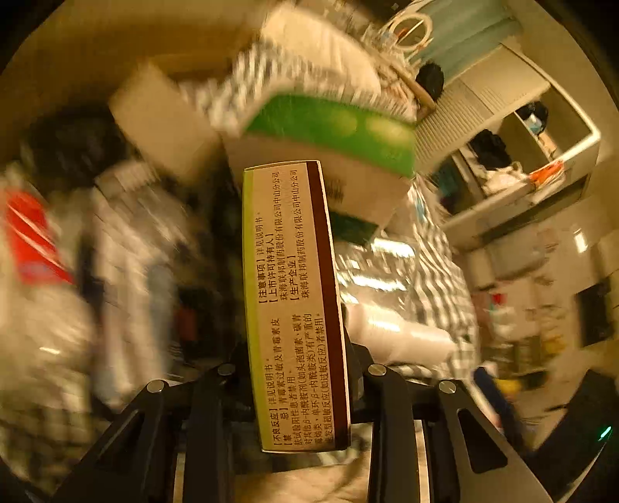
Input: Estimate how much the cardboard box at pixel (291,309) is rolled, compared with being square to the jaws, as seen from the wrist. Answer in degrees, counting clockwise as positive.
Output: -7
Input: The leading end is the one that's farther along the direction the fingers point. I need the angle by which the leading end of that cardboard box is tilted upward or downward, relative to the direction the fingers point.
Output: Upward by 61 deg.
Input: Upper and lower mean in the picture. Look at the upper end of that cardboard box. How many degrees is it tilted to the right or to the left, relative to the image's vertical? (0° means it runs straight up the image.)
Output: To the left by 6 deg.
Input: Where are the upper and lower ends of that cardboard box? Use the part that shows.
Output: (278,163) and (307,453)
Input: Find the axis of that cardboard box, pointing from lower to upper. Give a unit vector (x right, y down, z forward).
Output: [-0.11, -0.95, 0.29]
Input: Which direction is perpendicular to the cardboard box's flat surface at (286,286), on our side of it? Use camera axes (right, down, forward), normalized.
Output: [-0.04, -0.28, -0.96]
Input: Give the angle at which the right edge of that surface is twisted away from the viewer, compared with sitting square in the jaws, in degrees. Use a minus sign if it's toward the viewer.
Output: -5
